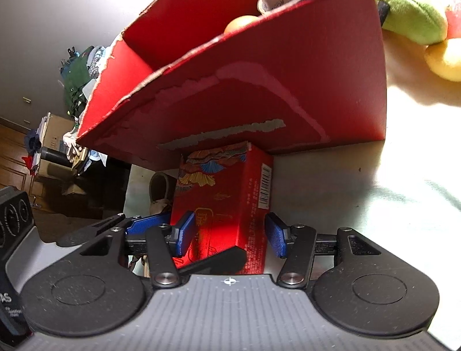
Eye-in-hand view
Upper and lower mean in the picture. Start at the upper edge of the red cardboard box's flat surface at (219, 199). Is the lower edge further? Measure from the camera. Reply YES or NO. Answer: NO
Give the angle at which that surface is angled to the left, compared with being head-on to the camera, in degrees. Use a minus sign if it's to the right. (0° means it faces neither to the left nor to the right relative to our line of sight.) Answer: 39
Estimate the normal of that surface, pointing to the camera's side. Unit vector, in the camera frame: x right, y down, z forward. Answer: [-0.58, -0.25, -0.78]
